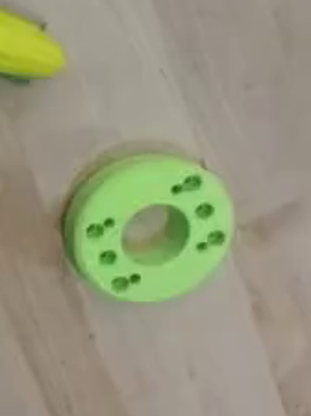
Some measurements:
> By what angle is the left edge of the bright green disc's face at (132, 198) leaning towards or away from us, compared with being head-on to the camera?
29° towards us
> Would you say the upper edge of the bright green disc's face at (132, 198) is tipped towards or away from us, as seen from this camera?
towards us
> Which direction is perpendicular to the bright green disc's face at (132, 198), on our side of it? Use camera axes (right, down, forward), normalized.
x=0.49, y=0.30, z=-0.82
